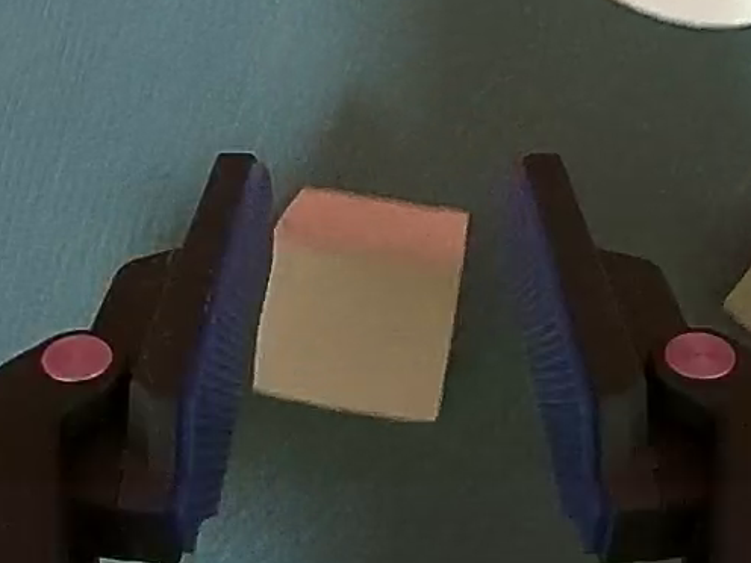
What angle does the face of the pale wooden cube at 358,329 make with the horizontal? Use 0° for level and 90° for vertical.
62°
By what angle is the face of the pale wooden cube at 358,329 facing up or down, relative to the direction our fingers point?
2° down
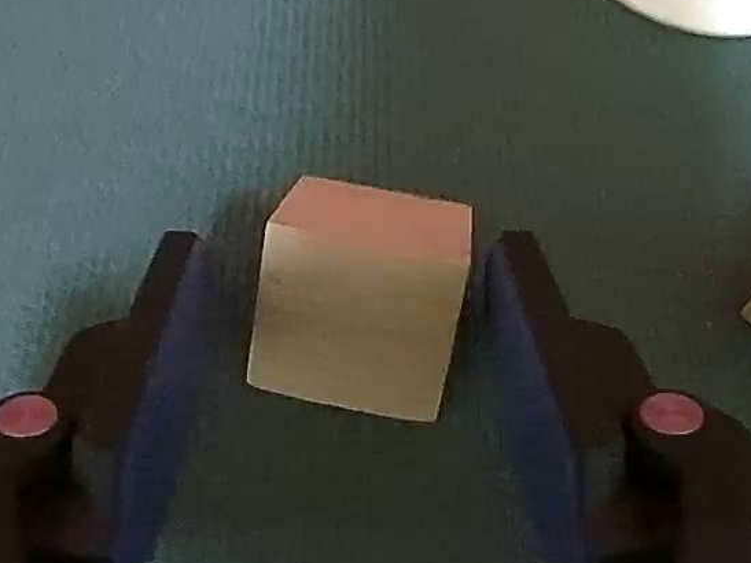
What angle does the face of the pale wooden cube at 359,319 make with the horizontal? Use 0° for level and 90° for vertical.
53°
